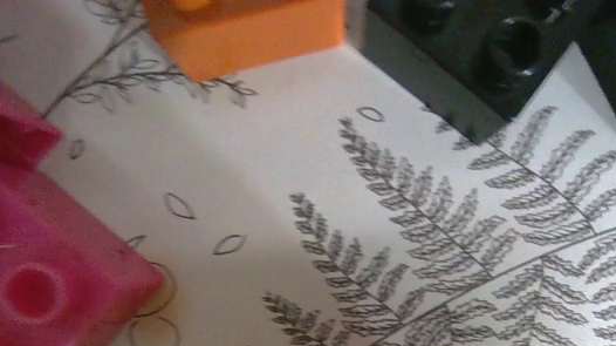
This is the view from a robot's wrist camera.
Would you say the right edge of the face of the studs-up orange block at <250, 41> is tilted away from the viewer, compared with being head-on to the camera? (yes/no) Yes.
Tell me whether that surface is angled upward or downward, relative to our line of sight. Down.
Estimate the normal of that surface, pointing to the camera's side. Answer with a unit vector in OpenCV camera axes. [0.26, 0.95, -0.17]
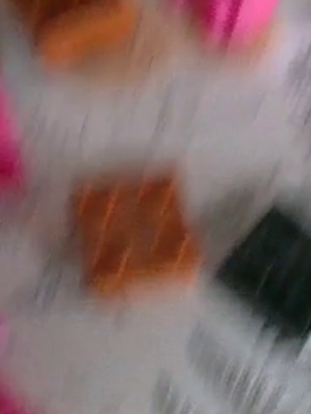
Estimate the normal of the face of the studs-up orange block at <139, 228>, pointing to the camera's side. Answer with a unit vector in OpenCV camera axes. [0.00, -0.27, -0.96]
